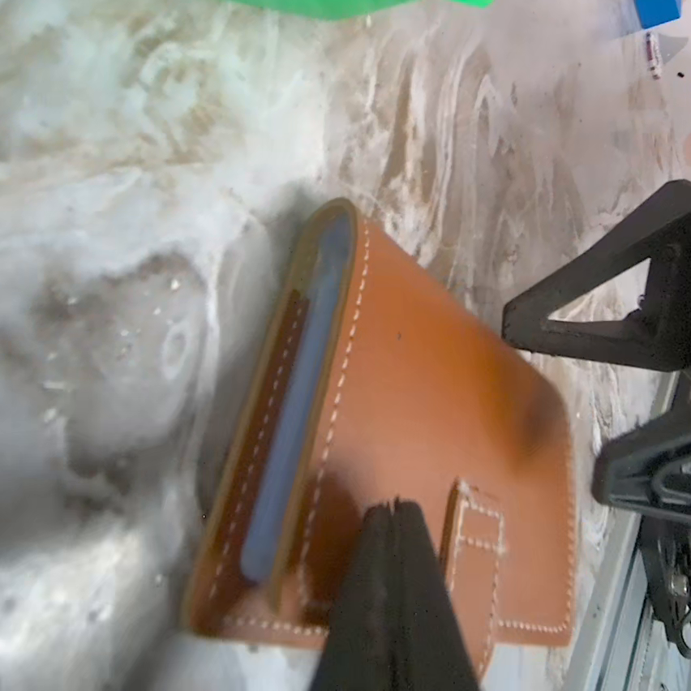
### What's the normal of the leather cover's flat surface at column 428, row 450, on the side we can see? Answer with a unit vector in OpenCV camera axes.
[0.73, -0.06, -0.68]

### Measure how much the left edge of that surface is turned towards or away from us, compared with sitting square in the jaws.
towards by 52°

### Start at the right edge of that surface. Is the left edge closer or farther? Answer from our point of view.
closer

